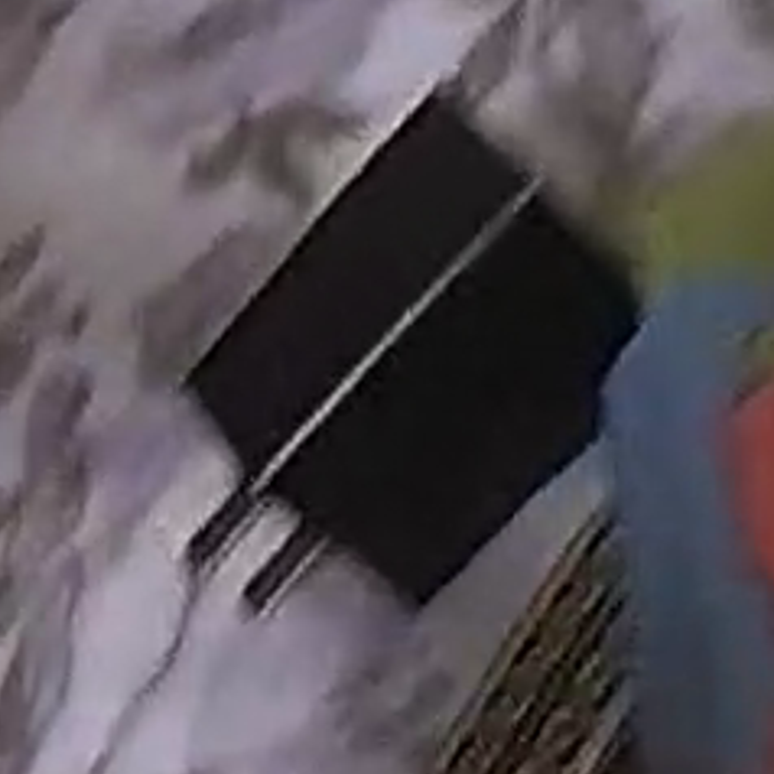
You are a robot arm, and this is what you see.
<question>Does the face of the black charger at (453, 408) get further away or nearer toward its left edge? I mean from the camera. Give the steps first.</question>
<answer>Normal (right, down, forward): x=0.38, y=0.55, z=-0.75
Result: Nearer.</answer>
